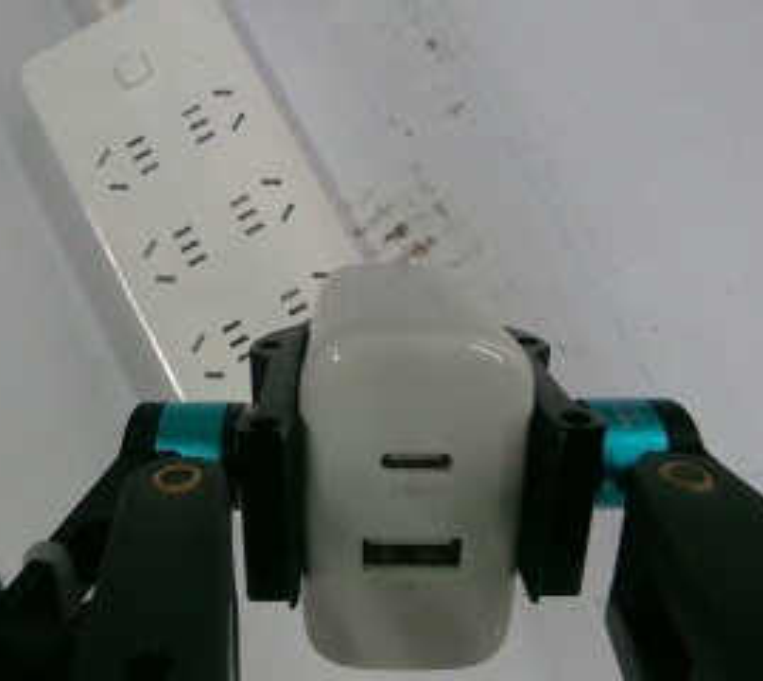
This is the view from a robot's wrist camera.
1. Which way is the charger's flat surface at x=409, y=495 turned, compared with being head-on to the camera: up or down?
down
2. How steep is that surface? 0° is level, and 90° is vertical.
21°
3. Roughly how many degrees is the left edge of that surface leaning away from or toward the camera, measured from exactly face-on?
toward by 8°
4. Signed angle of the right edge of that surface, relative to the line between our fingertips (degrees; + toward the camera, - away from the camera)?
0
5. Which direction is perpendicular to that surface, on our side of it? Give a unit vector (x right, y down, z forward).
[0.08, 0.27, -0.96]
